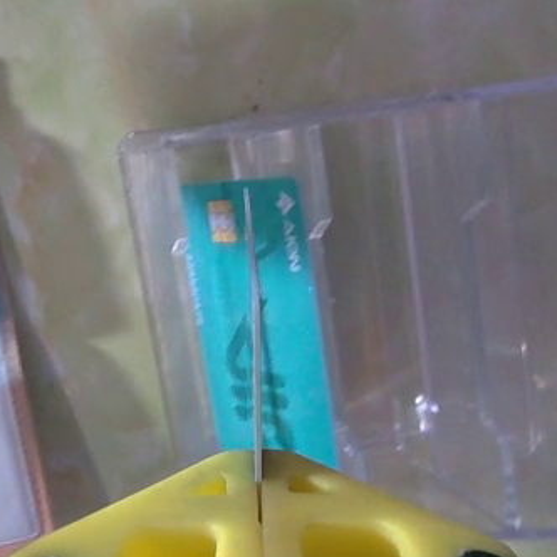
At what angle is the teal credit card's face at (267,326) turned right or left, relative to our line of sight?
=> left by 40 degrees
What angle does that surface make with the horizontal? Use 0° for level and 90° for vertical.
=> 41 degrees
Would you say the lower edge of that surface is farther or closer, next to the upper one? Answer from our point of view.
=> farther
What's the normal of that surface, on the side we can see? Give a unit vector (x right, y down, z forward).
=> [-0.60, 0.28, -0.75]
